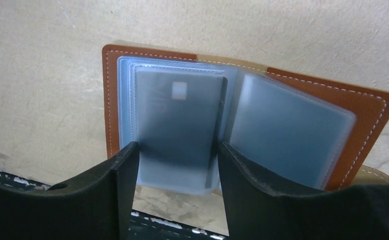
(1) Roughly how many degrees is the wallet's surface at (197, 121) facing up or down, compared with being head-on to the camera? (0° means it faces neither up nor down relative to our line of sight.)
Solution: Down by 20 degrees.
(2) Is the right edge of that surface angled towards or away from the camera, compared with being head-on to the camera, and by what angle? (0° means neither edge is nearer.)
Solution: Towards by 2 degrees.
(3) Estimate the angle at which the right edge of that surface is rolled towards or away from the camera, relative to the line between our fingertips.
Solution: Towards by 6 degrees.
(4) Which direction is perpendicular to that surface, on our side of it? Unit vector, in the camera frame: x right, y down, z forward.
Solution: (-0.04, 0.33, -0.94)
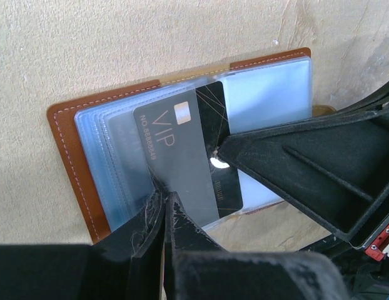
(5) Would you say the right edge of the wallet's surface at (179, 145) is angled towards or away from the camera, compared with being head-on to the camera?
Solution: Away.
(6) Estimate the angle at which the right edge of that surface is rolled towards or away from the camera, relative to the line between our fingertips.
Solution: Away by 21 degrees.
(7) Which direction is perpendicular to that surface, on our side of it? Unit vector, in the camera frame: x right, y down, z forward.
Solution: (0.41, 0.23, -0.88)
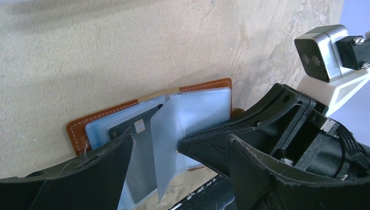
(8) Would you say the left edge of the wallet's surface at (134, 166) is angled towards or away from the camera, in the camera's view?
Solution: Towards.
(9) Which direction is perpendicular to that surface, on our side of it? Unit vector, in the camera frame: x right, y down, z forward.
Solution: (0.56, 0.26, -0.79)
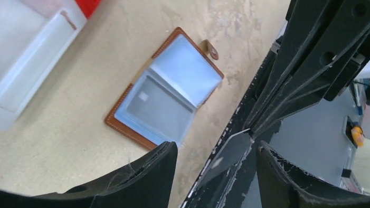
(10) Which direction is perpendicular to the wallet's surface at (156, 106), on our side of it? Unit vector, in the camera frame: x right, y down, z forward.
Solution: (0.54, -0.06, -0.84)
